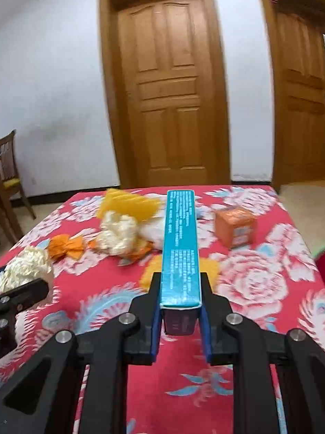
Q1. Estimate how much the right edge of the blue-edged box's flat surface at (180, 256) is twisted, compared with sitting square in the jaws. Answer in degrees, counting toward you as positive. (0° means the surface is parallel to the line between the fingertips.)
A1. 2

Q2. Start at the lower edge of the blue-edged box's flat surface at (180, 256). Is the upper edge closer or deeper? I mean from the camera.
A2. deeper

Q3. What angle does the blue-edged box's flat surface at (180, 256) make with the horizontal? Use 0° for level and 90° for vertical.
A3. 15 degrees

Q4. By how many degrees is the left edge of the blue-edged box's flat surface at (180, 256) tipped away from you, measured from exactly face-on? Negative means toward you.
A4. 1

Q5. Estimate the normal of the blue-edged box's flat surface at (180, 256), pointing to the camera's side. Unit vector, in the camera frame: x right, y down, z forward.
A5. [-0.08, -0.73, -0.68]

